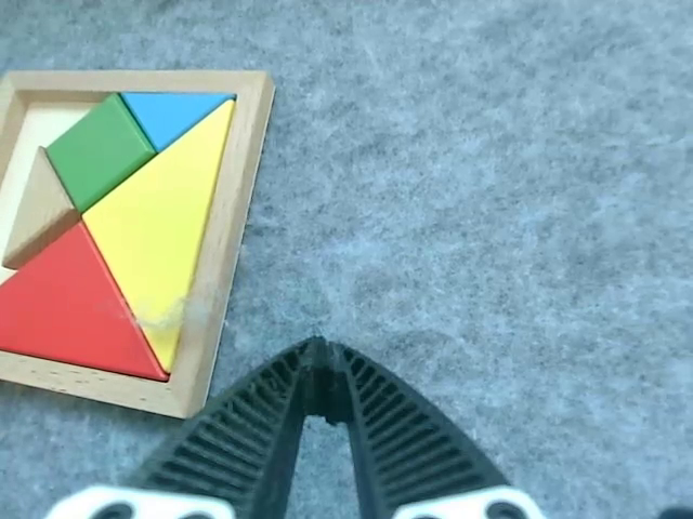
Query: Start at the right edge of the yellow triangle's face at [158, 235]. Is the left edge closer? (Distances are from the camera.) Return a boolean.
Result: false
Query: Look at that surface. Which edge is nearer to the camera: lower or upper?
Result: the lower edge
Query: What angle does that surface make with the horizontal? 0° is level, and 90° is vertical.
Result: 1 degree
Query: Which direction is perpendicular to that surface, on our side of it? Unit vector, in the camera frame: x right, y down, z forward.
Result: x=-0.23, y=-0.27, z=-0.94
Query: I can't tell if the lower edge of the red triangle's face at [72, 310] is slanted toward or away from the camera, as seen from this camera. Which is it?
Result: toward the camera
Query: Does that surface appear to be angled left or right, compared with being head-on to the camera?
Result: left
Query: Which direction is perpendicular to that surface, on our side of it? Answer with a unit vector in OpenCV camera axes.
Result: x=-0.25, y=-0.25, z=-0.94
